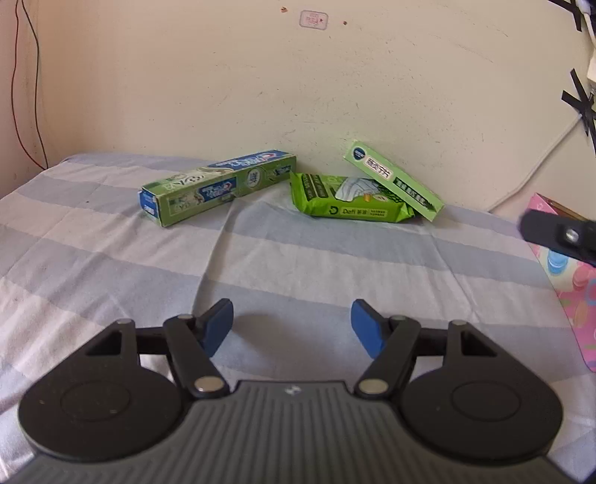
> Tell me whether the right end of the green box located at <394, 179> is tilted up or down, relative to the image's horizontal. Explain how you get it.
Ends: right <437, 213>; left <350, 147>
Result: Down.
